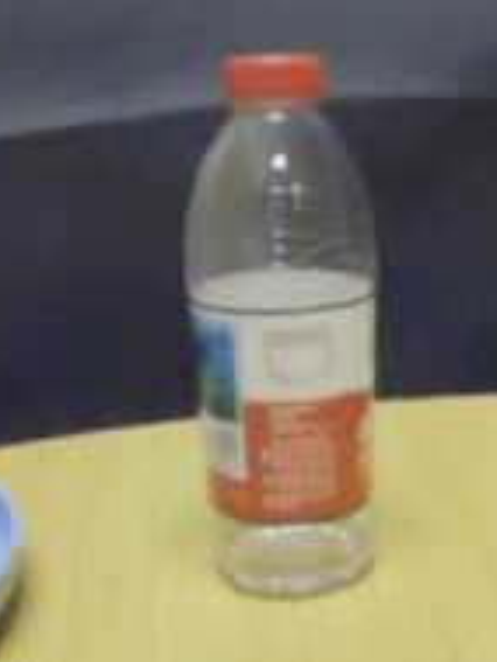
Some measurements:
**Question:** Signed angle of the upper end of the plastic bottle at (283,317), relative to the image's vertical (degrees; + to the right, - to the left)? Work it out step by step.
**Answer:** Ends: upper (273,53); lower (294,594)
Result: -2

